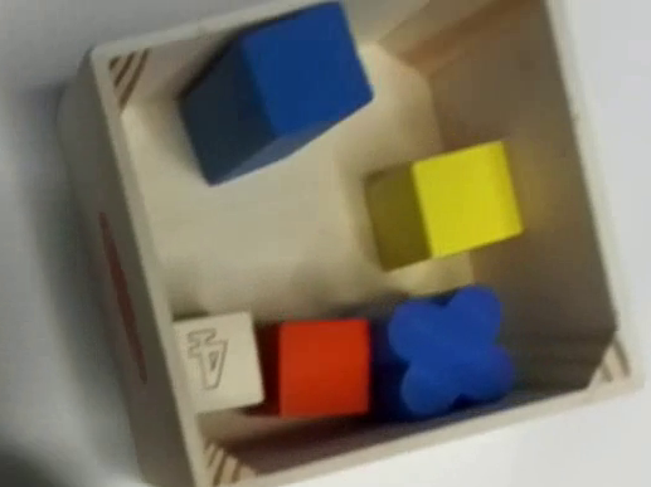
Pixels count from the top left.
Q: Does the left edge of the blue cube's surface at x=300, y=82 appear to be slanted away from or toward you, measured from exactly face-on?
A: toward me
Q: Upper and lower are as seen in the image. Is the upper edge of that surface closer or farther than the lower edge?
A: farther
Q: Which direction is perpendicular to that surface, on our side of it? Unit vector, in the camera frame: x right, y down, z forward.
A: (0.38, -0.19, -0.90)
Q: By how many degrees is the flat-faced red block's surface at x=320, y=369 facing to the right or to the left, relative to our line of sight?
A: 24° to the right
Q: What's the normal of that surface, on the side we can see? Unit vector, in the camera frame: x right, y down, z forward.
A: (0.40, -0.15, -0.90)
